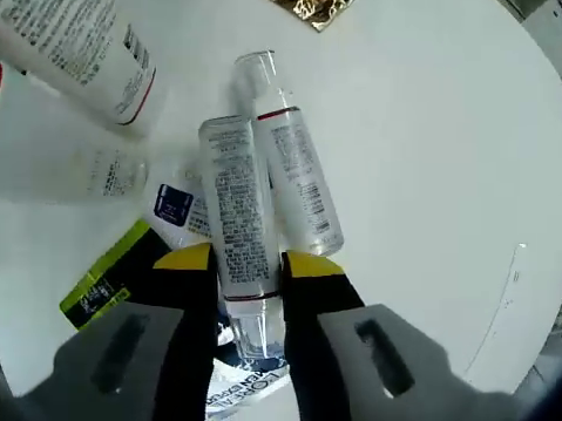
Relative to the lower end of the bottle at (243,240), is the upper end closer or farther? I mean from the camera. closer
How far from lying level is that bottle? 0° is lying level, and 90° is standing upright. 4°
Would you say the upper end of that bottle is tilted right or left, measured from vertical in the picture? left
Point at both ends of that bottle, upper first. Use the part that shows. (224,117) and (266,359)
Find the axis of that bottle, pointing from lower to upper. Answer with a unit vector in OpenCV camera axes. x=-0.16, y=-0.98, z=-0.14
